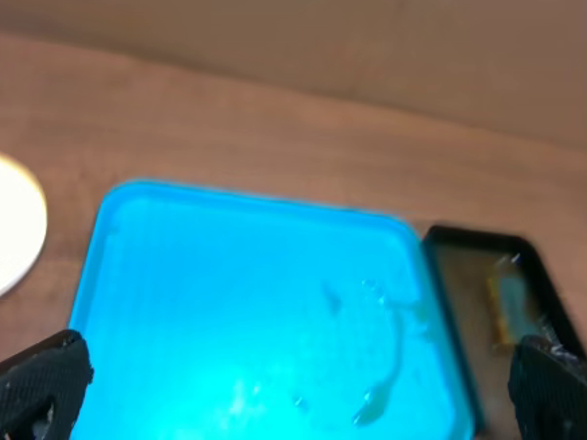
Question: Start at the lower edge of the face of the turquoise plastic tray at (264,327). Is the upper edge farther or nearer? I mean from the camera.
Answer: farther

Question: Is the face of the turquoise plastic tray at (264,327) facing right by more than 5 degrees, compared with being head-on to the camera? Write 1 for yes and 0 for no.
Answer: 1

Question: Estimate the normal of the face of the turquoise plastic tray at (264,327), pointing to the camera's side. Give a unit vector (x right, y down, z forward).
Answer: [0.30, -0.58, -0.76]

